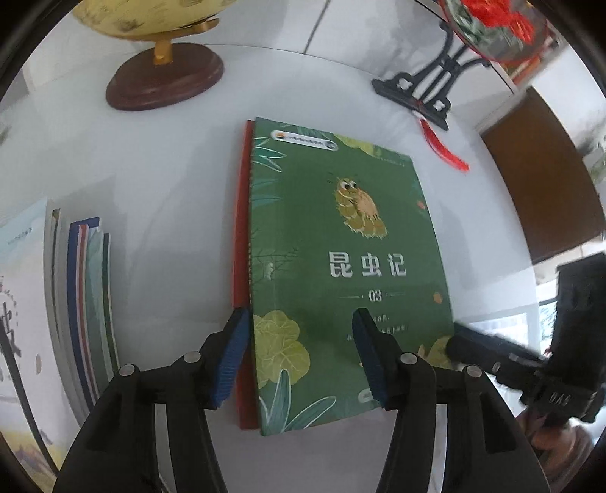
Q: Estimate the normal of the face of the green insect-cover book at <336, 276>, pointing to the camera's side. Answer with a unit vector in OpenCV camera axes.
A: [0.31, -0.34, -0.89]
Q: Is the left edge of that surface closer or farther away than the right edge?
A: closer
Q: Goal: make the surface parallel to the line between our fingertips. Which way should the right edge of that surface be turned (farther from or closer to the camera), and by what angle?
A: turn it closer to the camera by 17°
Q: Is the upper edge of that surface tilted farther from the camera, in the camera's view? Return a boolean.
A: true
